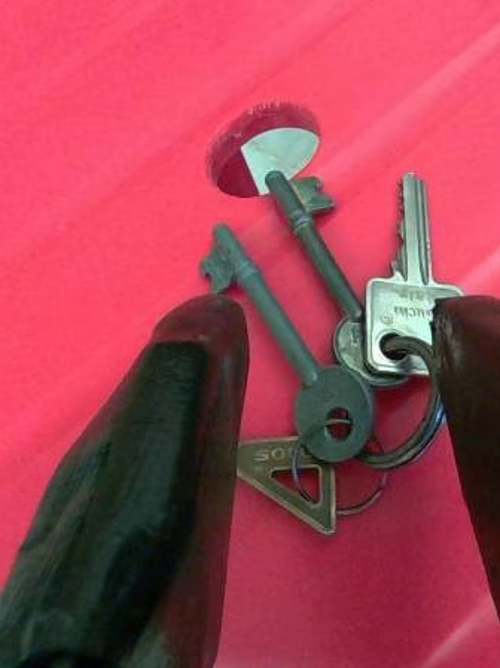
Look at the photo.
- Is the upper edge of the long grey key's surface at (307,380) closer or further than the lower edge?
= further
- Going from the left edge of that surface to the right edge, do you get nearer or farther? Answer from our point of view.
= nearer
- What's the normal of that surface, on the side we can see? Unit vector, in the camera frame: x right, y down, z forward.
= (-0.41, -0.34, -0.85)
